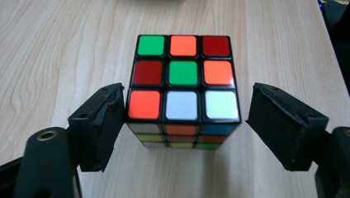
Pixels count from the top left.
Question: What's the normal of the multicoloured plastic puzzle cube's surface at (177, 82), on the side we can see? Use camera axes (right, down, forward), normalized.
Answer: x=-0.04, y=-0.40, z=-0.91

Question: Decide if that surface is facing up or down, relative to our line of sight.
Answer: up

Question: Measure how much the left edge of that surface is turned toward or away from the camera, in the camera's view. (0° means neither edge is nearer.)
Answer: away by 2°

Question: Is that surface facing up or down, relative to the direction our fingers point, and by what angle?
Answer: up by 41°

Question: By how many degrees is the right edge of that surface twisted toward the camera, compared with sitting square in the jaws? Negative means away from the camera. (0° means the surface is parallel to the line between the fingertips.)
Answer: 2

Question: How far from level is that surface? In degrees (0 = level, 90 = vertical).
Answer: 3°

